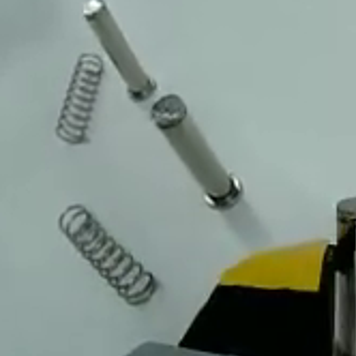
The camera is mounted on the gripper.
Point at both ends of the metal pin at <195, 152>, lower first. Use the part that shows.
<233, 204> and <159, 99>

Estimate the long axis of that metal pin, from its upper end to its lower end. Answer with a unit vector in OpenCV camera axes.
[0.40, 0.47, 0.79]

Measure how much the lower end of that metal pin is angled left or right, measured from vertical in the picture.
35° right

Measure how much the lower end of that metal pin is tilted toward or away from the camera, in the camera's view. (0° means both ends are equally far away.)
52° away

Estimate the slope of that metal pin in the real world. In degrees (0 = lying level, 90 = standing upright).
88°

